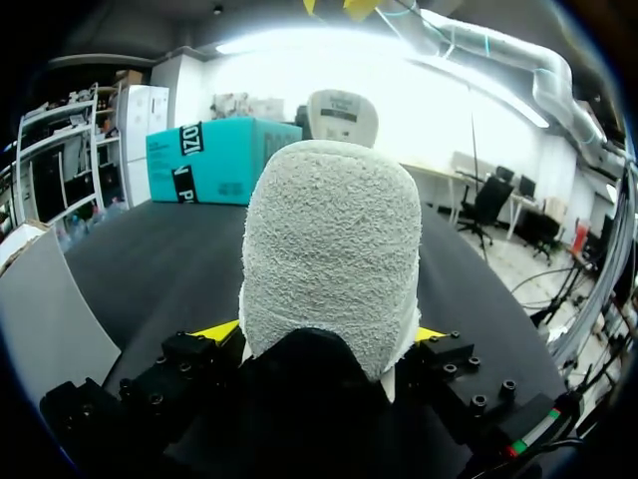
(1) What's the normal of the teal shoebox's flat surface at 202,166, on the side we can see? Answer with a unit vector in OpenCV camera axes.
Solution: x=-0.10, y=0.46, z=-0.88
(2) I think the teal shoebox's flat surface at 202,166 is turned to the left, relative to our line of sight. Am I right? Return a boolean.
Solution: True
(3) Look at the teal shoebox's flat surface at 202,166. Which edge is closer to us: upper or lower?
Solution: Upper
